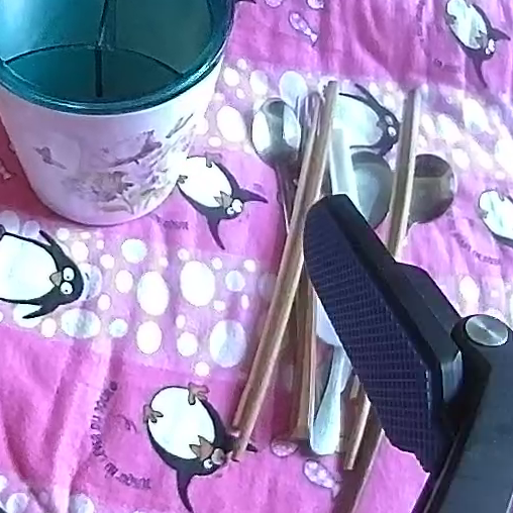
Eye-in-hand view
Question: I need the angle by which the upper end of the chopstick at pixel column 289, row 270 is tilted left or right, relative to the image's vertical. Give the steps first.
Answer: Ends: upper column 326, row 80; lower column 235, row 455
Result: 14° right

